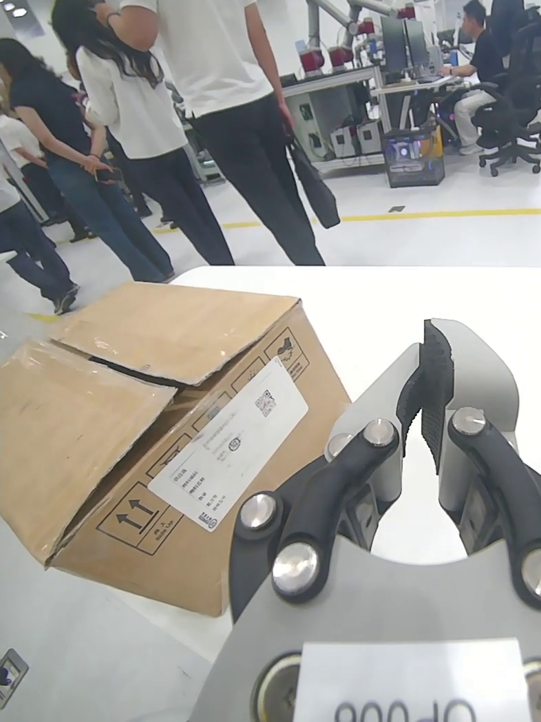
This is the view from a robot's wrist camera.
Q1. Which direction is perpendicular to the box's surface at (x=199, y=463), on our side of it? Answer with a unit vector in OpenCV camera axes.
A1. x=0.68, y=0.17, z=-0.72

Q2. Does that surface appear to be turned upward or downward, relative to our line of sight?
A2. Downward

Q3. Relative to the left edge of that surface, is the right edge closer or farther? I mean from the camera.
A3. Farther

